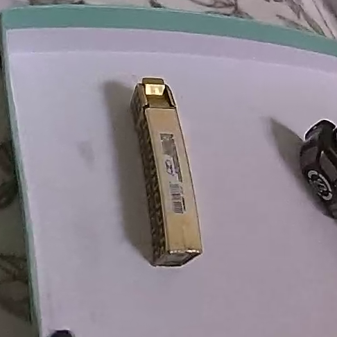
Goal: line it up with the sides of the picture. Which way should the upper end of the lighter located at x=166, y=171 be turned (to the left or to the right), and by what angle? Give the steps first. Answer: Ends: upper x=147, y=76; lower x=177, y=266
Result: turn it right by 9 degrees
